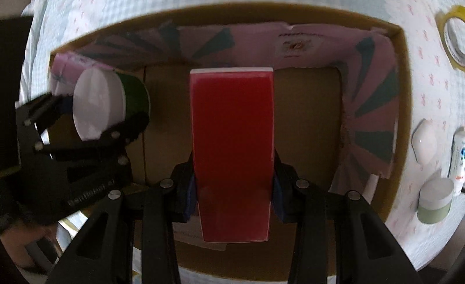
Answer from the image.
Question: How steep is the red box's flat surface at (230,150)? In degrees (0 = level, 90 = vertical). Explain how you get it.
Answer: Normal (right, down, forward): x=-0.05, y=0.22, z=-0.98
Up: x=-0.20, y=0.22, z=-0.95
Result: 9 deg

